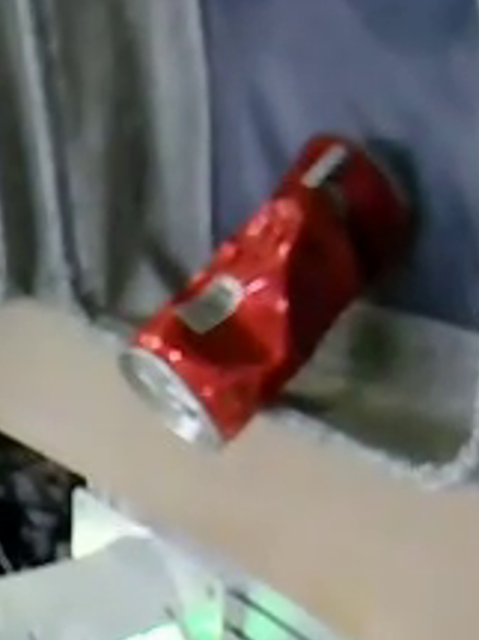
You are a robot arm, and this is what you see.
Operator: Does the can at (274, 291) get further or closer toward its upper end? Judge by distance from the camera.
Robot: Further.
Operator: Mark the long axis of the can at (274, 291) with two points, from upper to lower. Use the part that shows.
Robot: (383, 165) and (160, 416)
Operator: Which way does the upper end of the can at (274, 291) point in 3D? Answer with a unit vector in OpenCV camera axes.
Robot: x=0.65, y=-0.69, z=0.34
